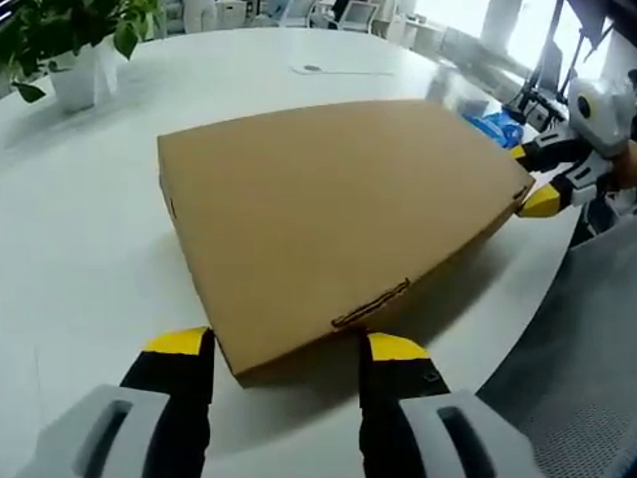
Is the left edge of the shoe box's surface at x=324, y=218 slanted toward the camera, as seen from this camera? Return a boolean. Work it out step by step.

Normal (right, down, forward): (0.17, -0.59, -0.79)
Result: True

